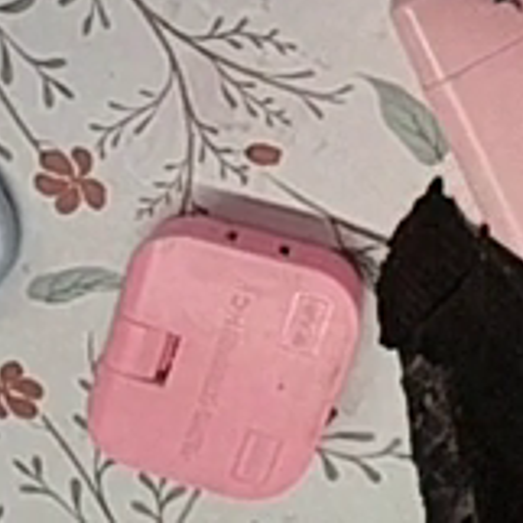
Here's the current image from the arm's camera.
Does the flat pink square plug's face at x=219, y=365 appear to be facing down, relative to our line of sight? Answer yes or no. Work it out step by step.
Normal (right, down, forward): [-0.16, 0.33, -0.93]
Result: Yes.

